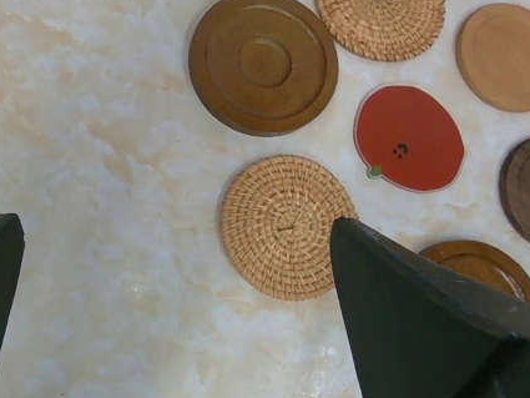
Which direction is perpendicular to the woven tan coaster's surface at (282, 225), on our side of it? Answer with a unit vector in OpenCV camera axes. [0.31, -0.15, -0.94]
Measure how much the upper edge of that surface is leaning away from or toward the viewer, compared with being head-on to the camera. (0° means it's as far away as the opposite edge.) 6° away
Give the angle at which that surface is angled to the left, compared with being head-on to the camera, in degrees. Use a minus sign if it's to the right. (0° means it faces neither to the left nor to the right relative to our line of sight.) -20
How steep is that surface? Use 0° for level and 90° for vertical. 1°
